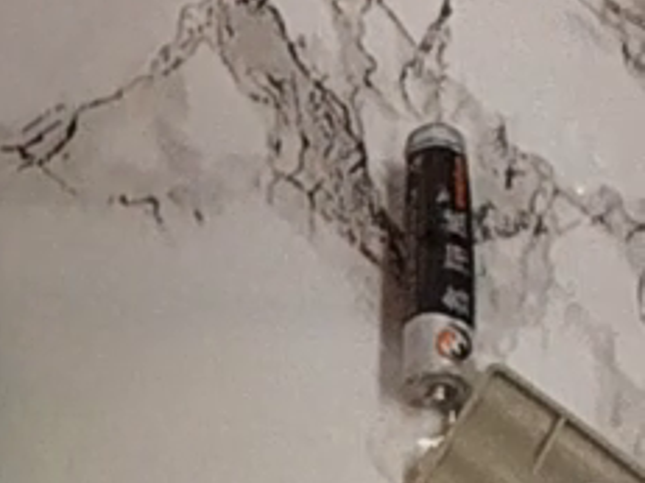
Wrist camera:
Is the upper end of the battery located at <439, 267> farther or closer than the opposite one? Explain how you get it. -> Ends: upper <437, 124>; lower <431, 410>
Axis, lower to upper (right, down, forward): (0.08, -0.81, 0.58)
Result: Farther
